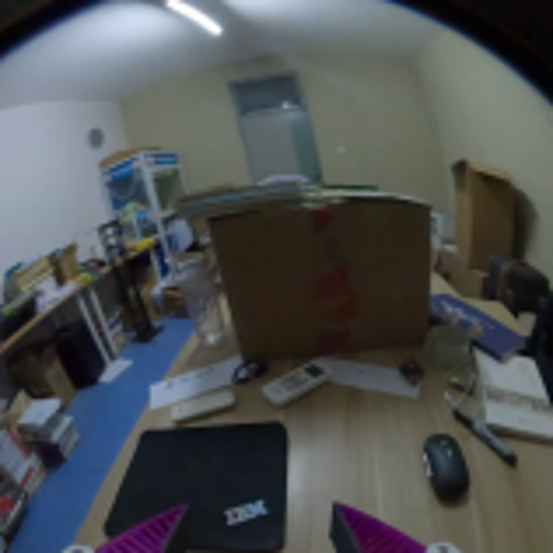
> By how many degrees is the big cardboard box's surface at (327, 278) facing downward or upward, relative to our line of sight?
18° downward
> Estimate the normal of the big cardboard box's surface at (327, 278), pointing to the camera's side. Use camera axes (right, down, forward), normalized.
x=0.02, y=0.30, z=-0.95
